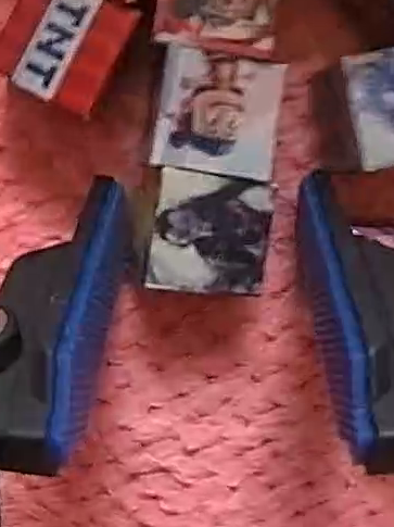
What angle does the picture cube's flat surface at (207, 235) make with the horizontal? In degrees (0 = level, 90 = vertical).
4 deg
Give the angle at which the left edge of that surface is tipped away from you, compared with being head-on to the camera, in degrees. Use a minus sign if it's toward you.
-8
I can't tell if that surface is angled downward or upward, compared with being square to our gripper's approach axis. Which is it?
up
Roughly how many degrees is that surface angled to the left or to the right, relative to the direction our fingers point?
9 deg right
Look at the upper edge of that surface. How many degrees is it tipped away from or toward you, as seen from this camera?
6 deg toward
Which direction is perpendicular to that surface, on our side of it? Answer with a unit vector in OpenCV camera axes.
[0.13, 0.14, -0.98]
